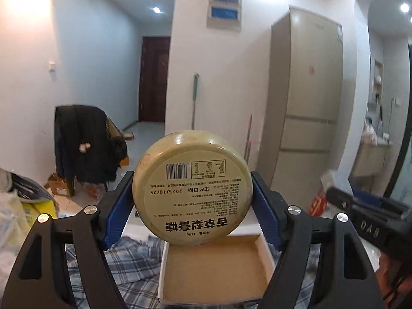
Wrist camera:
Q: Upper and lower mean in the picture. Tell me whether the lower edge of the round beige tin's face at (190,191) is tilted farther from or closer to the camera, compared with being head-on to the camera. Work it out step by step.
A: Normal (right, down, forward): x=0.18, y=0.18, z=-0.97
Result: Farther from the camera.
